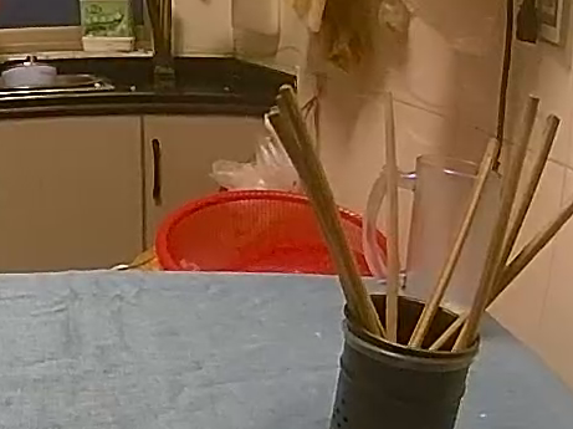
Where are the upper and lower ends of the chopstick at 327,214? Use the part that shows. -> 274,91 and 371,340
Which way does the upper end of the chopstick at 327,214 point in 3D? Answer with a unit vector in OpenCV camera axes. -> [-0.35, -0.86, -0.36]
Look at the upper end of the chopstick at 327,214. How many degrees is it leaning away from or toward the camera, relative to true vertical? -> toward by 12°
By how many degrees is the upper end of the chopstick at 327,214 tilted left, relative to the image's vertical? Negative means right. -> 21
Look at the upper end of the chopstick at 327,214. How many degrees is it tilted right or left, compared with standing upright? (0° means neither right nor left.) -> left by 25°
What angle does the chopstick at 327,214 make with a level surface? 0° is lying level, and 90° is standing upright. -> 63°
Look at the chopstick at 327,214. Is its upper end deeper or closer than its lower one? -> closer
